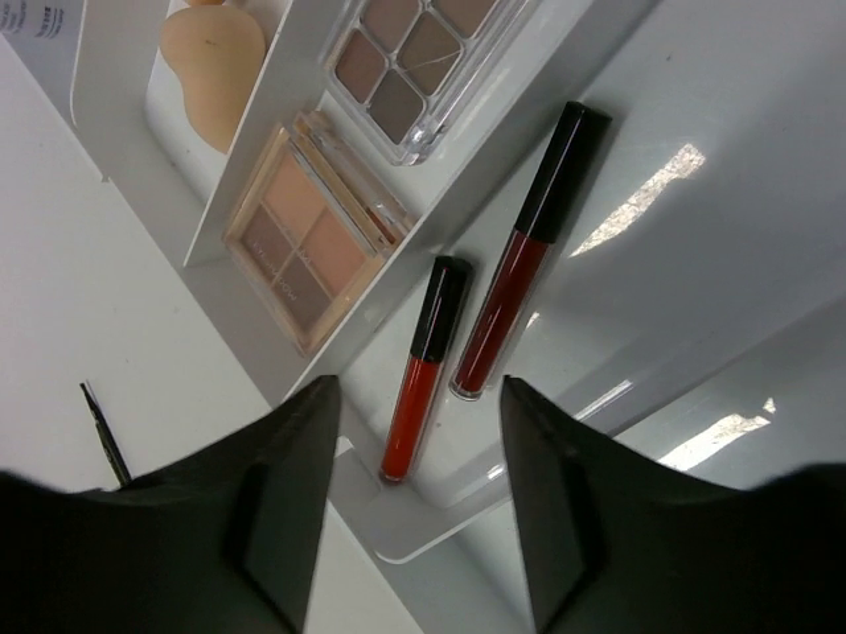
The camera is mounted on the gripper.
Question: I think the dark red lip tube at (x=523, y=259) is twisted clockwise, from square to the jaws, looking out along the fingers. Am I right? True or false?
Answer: true

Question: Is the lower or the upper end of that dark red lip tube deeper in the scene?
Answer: the lower end

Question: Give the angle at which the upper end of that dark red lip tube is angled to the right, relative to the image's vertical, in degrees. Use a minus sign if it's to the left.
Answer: 24

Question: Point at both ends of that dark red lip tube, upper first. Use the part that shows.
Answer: (x=590, y=107) and (x=462, y=398)

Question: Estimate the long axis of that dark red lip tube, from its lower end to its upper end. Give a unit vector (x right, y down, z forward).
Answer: x=0.29, y=-0.82, z=-0.49

